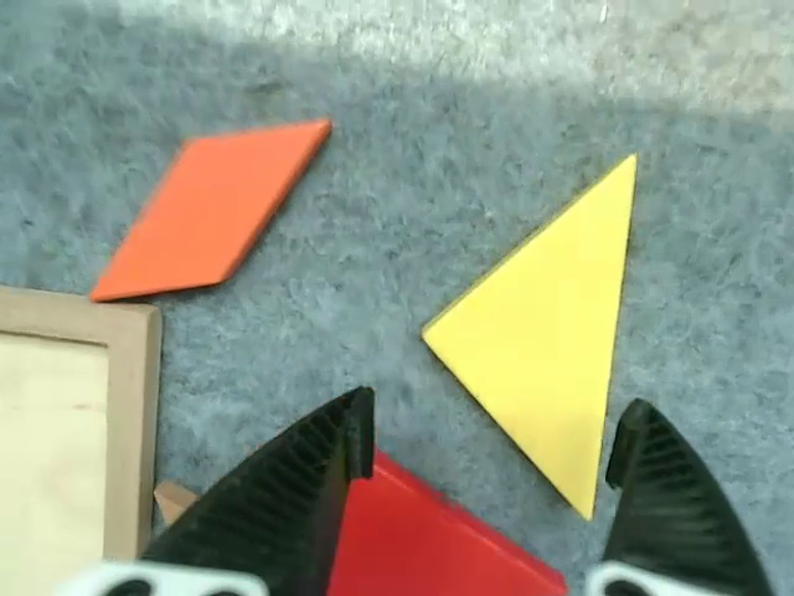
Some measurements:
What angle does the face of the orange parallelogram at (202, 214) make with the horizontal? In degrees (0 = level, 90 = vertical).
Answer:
2 degrees
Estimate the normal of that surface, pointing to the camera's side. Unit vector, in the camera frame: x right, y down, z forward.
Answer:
[-0.02, 0.15, -0.99]
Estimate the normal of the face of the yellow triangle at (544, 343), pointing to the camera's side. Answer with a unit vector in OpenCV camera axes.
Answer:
[-0.02, 0.15, -0.99]
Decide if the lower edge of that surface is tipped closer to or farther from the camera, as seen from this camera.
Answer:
farther
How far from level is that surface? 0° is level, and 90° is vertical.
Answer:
2 degrees
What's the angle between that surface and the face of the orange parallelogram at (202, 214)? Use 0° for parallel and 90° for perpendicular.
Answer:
0 degrees
